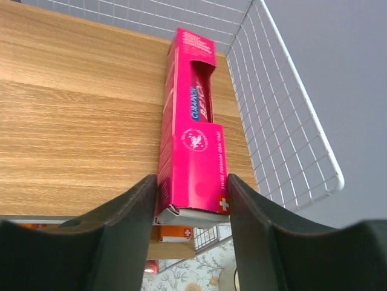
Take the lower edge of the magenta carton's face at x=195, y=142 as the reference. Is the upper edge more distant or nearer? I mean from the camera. more distant
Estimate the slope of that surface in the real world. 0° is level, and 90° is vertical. 1°
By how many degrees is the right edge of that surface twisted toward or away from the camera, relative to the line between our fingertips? away from the camera by 19°
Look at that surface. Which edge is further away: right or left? the right edge
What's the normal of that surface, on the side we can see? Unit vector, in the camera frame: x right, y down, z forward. x=0.33, y=-0.53, z=-0.79
